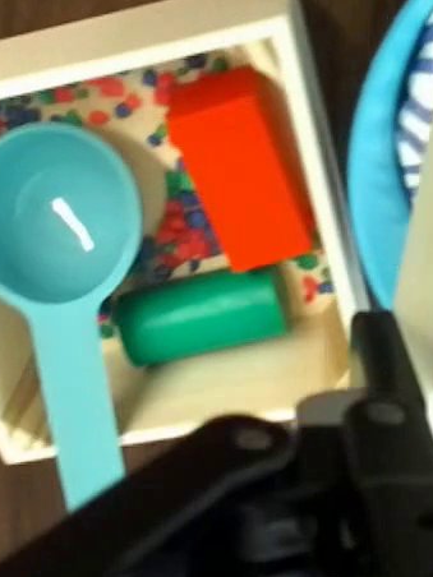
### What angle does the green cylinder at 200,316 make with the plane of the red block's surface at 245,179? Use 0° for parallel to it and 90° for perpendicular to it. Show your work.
Ends: right 283,299; left 116,333
Axis, left to right (right, down, forward): x=0.95, y=-0.20, z=-0.25
Other normal: x=-0.10, y=0.55, z=-0.83
Result: 0 deg

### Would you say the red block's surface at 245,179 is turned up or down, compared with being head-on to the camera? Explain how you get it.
Normal (right, down, forward): x=-0.10, y=0.55, z=-0.83
Result: down

